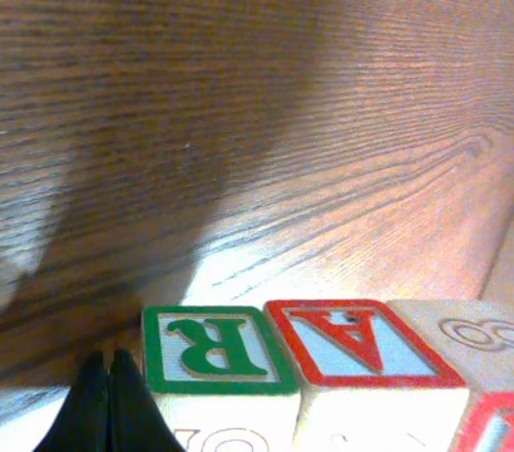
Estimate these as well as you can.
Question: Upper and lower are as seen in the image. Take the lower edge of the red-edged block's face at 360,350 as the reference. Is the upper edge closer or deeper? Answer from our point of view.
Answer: deeper

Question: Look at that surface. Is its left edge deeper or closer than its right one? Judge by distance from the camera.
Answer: closer

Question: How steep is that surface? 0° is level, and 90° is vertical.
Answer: 89°

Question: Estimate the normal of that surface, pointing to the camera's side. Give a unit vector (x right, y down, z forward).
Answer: [0.13, -0.93, -0.33]

